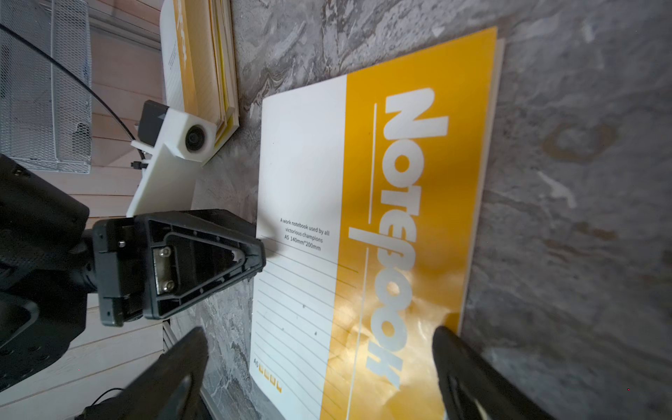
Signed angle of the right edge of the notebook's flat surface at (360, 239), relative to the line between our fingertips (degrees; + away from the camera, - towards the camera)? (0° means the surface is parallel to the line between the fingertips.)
-47
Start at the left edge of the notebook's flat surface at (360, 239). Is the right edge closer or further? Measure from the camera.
Closer.
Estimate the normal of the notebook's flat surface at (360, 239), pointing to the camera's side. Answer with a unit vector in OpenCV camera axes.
[-0.69, 0.03, -0.72]
